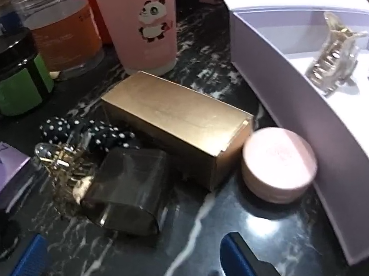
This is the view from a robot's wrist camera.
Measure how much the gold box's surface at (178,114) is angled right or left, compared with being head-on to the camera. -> 8° left
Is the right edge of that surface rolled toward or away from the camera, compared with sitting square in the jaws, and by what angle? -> 13° toward
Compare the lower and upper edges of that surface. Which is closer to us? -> lower
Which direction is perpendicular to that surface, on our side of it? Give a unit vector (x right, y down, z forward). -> (-0.07, -0.67, -0.73)
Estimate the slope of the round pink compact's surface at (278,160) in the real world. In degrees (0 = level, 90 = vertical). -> 2°
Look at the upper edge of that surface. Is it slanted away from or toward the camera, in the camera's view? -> away
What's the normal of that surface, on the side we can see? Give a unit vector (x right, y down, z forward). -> (-0.07, -0.66, -0.75)
